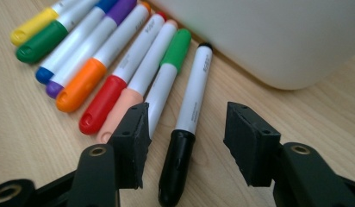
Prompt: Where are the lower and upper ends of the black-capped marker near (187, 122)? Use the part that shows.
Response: (166, 206) and (207, 43)

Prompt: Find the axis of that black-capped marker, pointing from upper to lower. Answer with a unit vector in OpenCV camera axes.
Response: (-0.25, 0.83, -0.51)

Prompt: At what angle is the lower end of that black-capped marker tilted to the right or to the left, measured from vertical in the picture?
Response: 14° to the left

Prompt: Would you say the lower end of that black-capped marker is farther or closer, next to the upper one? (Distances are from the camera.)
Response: Closer

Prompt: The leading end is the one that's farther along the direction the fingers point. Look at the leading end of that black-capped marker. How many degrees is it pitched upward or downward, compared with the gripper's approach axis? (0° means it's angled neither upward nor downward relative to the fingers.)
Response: 41° upward

